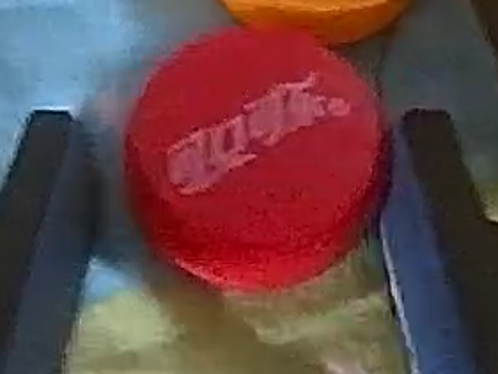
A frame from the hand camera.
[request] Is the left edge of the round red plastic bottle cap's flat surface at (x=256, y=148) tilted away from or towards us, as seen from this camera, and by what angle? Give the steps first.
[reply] Normal (right, down, forward): (0.03, -0.38, -0.92)
Result: 2 deg towards
